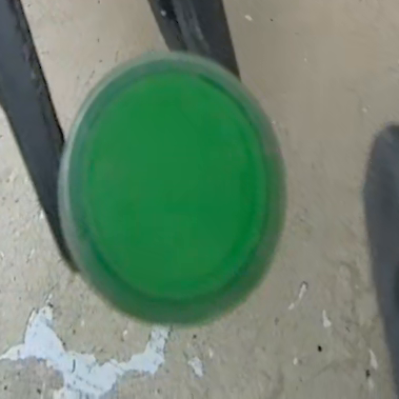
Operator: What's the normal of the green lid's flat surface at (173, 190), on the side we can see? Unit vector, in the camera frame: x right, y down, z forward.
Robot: x=0.10, y=-0.05, z=-0.99
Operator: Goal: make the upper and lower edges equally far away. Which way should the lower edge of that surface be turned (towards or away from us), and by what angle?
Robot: turn it away from us by 3°
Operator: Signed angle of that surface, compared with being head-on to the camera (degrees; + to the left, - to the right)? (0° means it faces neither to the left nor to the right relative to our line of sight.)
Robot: -4
